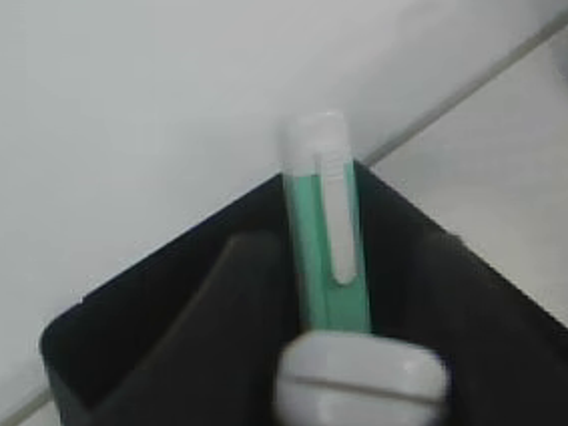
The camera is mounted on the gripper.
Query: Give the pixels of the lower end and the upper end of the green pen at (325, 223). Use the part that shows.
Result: (340, 336) and (310, 114)
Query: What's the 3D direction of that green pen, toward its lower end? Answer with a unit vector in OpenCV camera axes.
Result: x=0.14, y=0.96, z=0.25
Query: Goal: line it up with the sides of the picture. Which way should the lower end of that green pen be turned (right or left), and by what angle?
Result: Turn it left by 8°
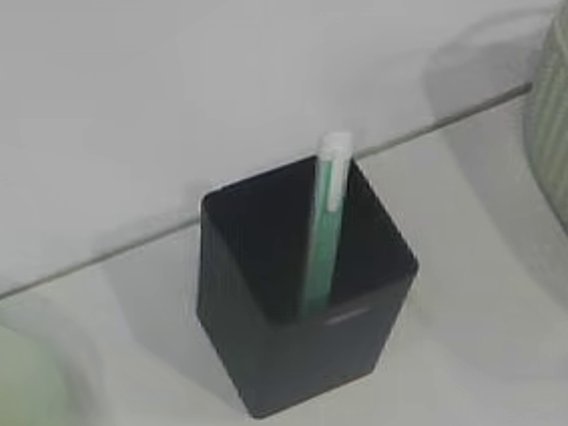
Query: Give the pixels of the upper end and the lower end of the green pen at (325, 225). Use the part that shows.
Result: (337, 132) and (313, 315)
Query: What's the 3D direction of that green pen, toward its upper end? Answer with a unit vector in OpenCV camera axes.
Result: x=0.12, y=-0.84, z=0.53
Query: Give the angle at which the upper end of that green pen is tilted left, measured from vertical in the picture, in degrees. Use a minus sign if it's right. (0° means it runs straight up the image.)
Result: -7
